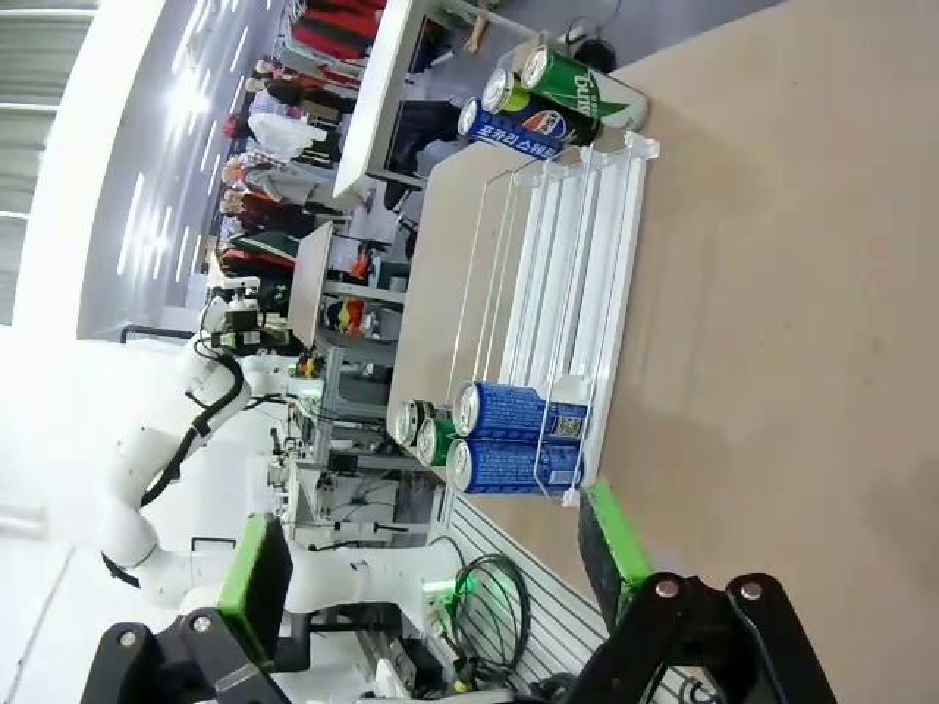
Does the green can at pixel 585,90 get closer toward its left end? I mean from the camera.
Yes.
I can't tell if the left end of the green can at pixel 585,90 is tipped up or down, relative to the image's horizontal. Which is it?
Up.
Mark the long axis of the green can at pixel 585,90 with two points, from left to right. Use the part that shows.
524,65 and 645,118
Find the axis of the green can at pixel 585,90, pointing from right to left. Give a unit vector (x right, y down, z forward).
x=-0.92, y=-0.18, z=-0.35
